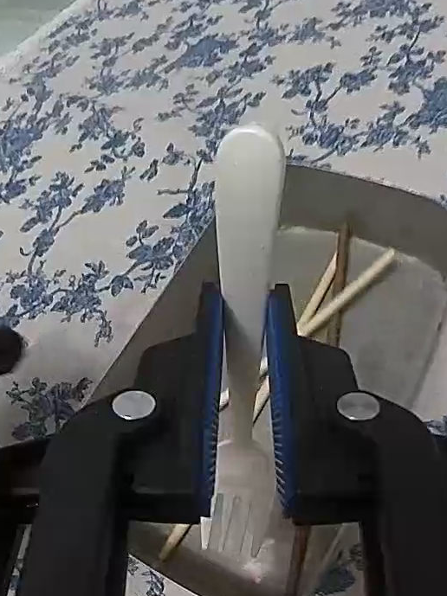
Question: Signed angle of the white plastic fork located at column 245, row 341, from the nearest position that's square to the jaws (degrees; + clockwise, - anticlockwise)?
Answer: -1

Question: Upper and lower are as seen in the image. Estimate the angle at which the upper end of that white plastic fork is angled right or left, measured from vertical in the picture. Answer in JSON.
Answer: {"direction": "left", "degrees": 1}

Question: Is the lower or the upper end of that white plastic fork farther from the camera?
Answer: lower

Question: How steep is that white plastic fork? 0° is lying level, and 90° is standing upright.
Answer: 71 degrees

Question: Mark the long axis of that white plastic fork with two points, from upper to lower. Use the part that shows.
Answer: column 242, row 124 and column 249, row 555

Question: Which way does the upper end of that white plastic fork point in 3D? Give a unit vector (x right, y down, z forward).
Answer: (-0.03, -0.74, -0.67)

